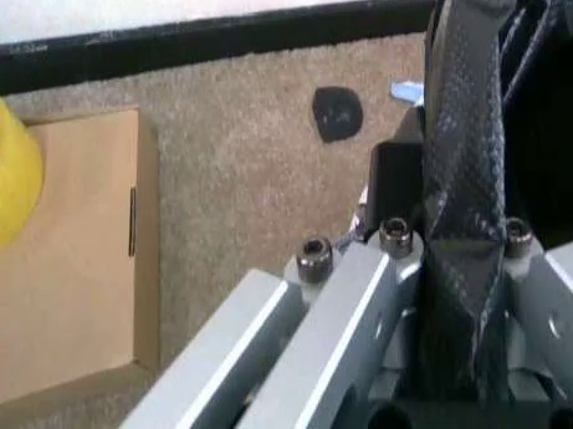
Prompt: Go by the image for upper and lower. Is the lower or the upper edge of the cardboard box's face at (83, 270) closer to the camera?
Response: The lower edge

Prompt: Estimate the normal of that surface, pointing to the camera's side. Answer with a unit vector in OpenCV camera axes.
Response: (-0.01, -0.38, -0.92)

